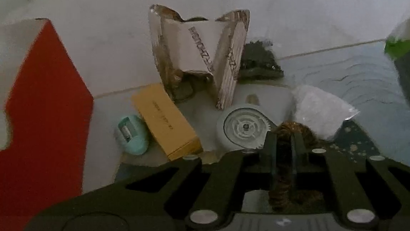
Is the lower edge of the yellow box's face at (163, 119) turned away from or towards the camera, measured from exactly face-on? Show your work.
Normal (right, down, forward): [-0.11, -0.55, -0.83]
Result: towards the camera
